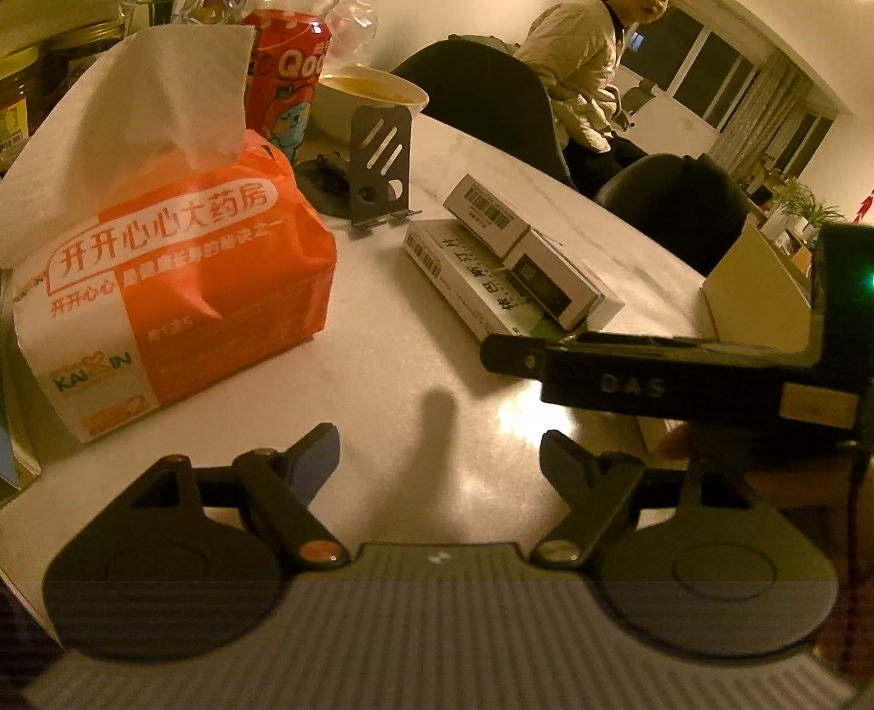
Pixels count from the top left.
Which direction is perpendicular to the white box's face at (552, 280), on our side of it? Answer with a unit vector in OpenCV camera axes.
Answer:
x=-0.59, y=0.11, z=-0.80
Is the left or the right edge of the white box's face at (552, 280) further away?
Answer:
left
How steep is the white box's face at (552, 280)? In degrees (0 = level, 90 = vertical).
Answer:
73°
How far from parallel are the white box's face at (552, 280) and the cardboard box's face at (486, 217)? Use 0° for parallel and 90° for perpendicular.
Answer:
6°
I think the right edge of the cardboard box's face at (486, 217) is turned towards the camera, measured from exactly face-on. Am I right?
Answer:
yes
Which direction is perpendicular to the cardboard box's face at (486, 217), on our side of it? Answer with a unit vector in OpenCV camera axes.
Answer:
x=-0.51, y=0.11, z=-0.85
